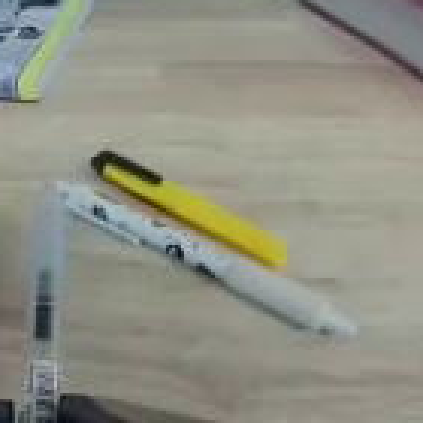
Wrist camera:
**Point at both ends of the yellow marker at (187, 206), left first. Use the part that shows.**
(92, 158) and (287, 258)

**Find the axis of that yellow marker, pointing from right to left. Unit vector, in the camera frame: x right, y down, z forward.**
(-0.87, -0.44, 0.22)

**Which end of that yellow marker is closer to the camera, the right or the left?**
Right

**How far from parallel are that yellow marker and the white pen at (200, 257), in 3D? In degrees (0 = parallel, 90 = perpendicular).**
4°

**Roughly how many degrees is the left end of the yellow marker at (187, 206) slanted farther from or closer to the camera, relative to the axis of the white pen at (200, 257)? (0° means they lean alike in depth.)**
0°

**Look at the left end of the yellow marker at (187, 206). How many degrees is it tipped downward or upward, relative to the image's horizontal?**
27° up

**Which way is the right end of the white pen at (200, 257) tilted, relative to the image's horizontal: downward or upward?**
Down

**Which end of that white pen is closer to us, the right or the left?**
Right

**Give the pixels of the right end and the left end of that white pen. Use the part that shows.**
(356, 330) and (56, 189)

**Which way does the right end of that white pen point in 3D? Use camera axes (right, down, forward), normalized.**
(0.90, 0.38, -0.22)

